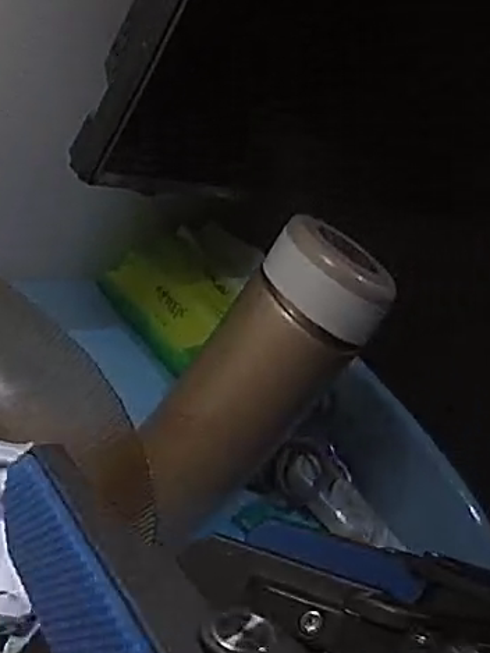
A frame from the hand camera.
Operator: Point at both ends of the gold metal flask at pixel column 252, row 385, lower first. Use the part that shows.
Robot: column 140, row 521 and column 353, row 241
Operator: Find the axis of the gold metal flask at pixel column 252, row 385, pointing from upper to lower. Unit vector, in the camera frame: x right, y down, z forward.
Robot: x=-0.56, y=0.75, z=0.36
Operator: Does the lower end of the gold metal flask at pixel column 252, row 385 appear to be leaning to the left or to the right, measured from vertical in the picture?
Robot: left
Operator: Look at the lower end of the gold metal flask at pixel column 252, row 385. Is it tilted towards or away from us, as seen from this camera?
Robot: away
